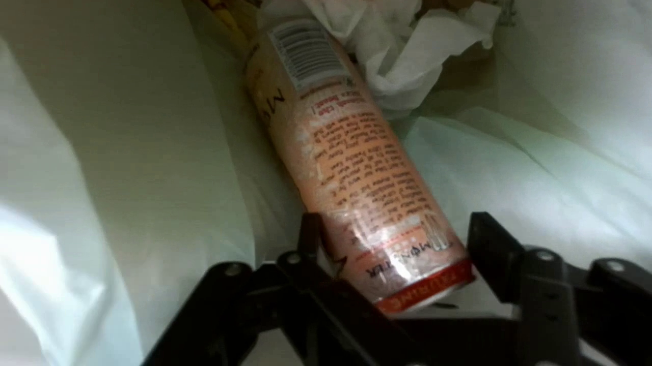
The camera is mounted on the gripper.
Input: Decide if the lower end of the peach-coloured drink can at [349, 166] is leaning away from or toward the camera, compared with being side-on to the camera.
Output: toward
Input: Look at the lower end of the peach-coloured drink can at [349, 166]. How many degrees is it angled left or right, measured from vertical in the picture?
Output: 27° right
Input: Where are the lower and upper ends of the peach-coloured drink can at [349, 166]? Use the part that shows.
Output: [422, 306] and [275, 22]
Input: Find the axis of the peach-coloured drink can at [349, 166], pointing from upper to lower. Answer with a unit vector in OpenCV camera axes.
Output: x=0.41, y=0.85, z=-0.33
